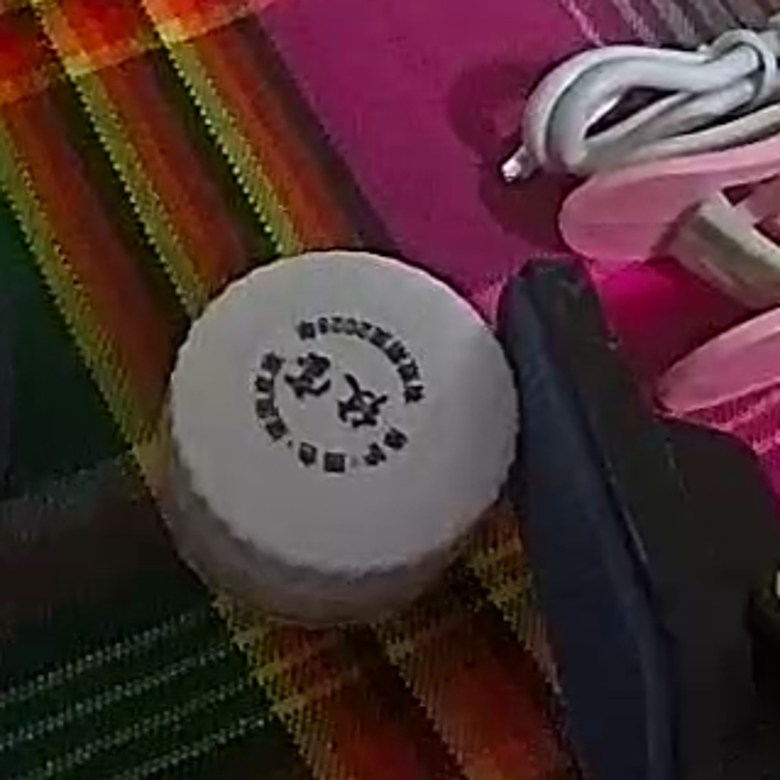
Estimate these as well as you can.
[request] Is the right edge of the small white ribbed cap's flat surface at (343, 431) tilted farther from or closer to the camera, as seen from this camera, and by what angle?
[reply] farther from the camera by 5°
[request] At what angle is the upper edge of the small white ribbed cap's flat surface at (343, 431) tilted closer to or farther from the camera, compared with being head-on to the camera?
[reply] farther from the camera by 14°
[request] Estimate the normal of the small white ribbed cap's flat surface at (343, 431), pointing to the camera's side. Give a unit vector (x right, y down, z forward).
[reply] [0.11, -0.26, -0.96]
